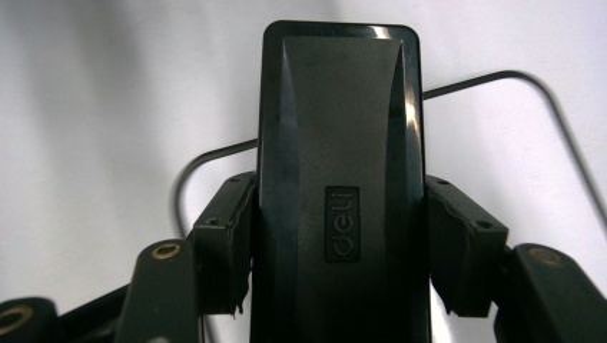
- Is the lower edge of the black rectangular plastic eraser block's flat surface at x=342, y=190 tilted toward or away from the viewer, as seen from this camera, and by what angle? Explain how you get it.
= Normal (right, down, forward): [0.01, -0.13, -0.99]
Result: 4 degrees toward.
